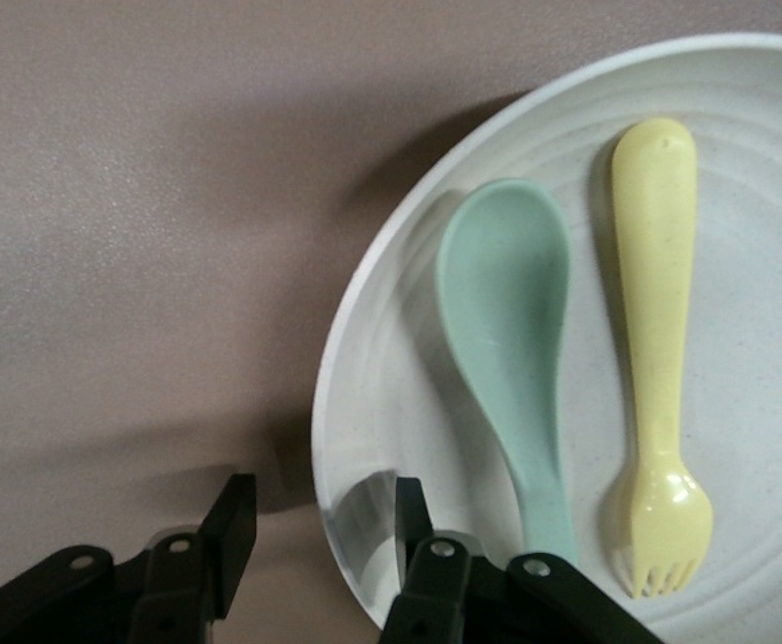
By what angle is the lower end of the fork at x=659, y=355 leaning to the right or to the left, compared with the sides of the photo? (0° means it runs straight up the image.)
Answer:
3 deg to the right
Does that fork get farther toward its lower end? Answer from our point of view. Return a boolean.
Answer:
true
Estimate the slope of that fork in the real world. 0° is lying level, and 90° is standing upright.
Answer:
1 deg
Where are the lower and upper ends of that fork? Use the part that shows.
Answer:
x=670, y=605 and x=647, y=119
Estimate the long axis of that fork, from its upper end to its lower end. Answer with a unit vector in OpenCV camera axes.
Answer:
[0.19, 0.94, 0.28]
